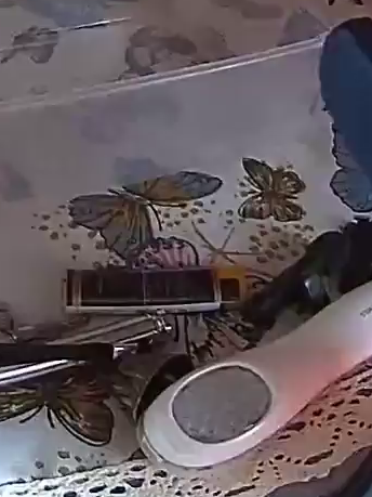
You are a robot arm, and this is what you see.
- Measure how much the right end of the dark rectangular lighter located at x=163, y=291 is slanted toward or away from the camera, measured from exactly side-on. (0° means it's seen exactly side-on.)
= Away from the camera by 8°
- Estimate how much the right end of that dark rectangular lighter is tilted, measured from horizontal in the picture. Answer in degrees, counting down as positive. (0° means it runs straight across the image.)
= -1
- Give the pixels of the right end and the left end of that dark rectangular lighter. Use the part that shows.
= x=262, y=285 and x=63, y=289
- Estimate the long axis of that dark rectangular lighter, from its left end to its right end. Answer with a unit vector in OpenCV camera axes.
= [0.99, 0.00, 0.16]
